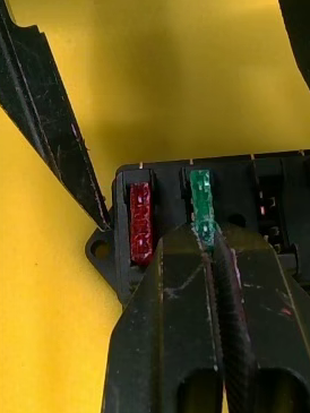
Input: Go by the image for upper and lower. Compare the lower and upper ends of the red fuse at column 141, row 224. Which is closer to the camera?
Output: the lower end
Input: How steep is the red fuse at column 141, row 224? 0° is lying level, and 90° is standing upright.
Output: 4°
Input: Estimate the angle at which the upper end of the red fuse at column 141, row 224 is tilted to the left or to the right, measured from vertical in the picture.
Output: to the left by 1°
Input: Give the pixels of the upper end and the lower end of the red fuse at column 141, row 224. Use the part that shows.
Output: column 141, row 183 and column 141, row 265
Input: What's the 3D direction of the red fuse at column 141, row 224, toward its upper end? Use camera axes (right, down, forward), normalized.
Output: (-0.02, -0.97, 0.25)
